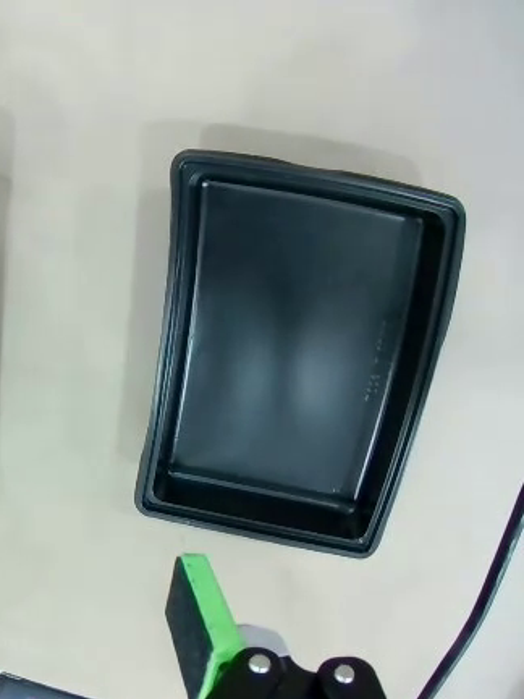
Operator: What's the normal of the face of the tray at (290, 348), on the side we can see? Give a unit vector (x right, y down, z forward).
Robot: [0.01, 0.30, -0.95]
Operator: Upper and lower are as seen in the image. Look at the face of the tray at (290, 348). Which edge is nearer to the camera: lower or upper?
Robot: upper
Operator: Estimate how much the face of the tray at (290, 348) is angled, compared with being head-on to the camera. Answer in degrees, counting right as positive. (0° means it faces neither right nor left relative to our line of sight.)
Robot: 4
